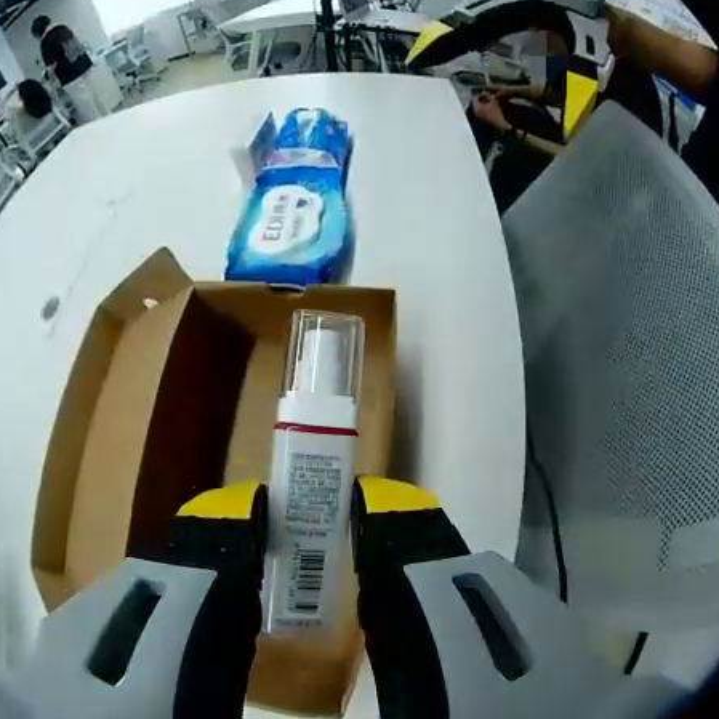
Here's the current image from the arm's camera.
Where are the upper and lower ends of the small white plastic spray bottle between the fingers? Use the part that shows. [327, 312] and [296, 637]
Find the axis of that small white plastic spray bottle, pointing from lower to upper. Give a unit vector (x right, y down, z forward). [0.04, -0.95, 0.31]
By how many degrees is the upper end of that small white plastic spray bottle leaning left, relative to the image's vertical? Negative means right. -6
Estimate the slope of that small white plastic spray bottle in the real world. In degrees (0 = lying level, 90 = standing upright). 5°
